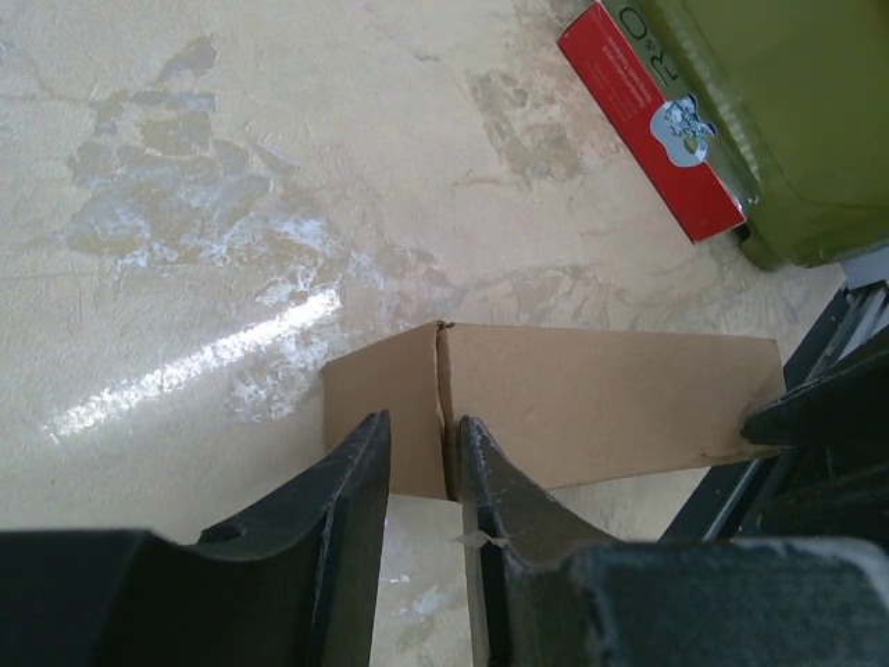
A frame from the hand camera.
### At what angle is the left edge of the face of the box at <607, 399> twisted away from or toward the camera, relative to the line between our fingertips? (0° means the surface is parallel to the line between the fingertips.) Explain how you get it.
Normal (right, down, forward): x=0.51, y=-0.20, z=-0.84
Line between the fingertips: x=1.00, y=0.00, z=0.00
Result: Toward by 30 degrees

